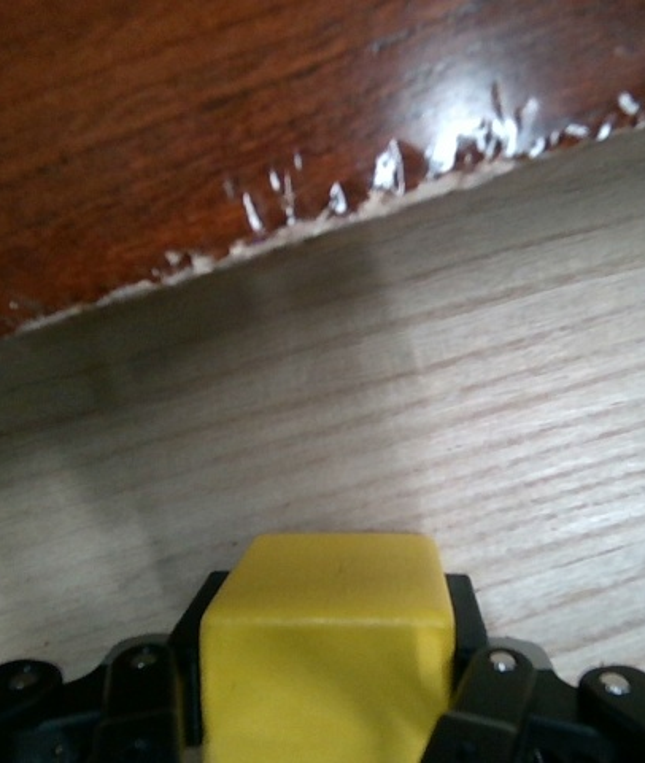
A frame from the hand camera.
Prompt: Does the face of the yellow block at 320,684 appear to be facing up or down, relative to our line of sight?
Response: Down.

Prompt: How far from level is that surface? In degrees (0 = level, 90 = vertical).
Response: 4 degrees.

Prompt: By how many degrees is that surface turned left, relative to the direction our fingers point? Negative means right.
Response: 1

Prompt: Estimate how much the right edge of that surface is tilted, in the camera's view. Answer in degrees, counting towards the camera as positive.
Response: 7

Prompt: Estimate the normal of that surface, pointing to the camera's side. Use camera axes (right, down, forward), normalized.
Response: x=-0.11, y=0.10, z=-0.99

